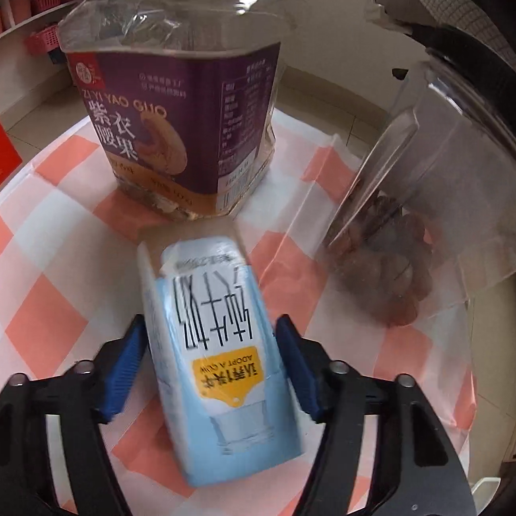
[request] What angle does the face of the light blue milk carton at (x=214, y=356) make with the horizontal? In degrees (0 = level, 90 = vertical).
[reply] 5 degrees.
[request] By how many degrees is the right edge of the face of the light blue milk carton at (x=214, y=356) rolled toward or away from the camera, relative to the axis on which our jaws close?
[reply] Away by 5 degrees.
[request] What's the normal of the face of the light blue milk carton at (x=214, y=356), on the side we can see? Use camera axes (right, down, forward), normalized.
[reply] x=0.25, y=-0.43, z=-0.87
